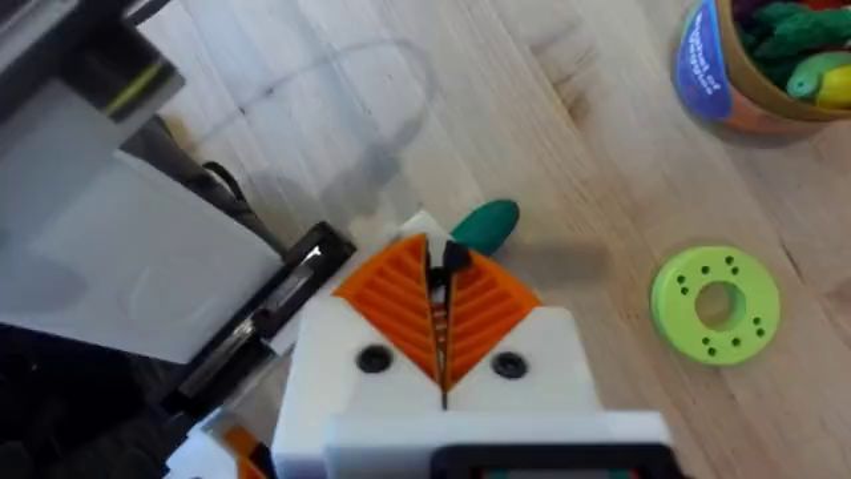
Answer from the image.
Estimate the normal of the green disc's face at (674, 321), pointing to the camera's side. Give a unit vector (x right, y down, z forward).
x=-0.05, y=-0.01, z=-1.00

